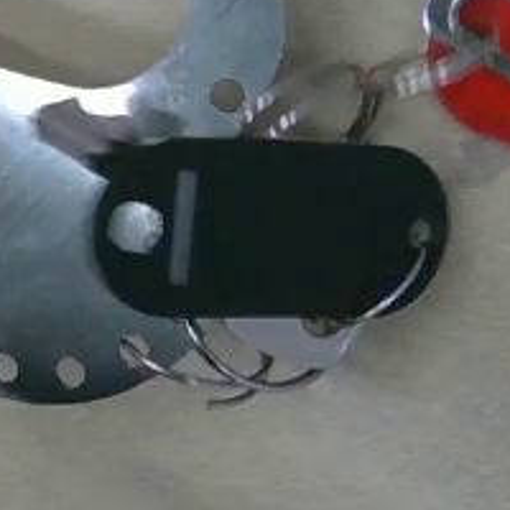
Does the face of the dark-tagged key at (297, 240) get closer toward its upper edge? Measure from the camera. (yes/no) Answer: yes
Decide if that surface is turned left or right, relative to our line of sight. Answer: right
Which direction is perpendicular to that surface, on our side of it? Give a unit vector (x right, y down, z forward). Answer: x=0.12, y=0.24, z=-0.96
